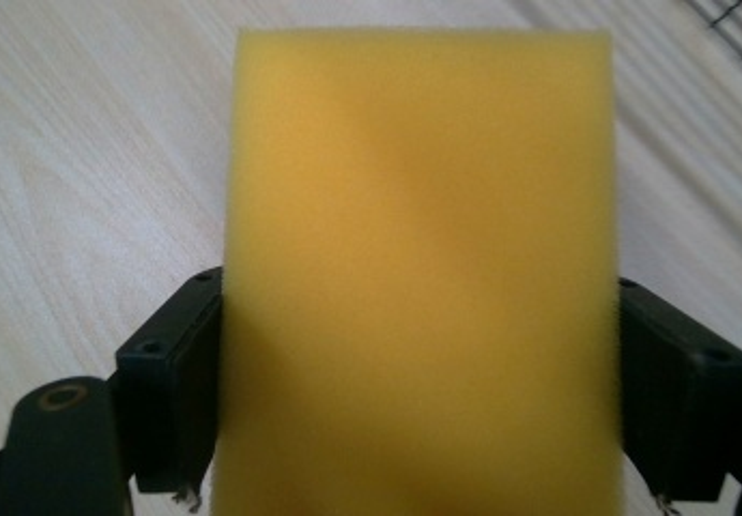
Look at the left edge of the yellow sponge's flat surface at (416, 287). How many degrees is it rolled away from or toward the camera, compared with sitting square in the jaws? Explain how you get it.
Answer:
Normal (right, down, forward): [0.00, -0.05, -1.00]
Line between the fingertips: [1.00, 0.01, 0.03]
Result: away from the camera by 2 degrees
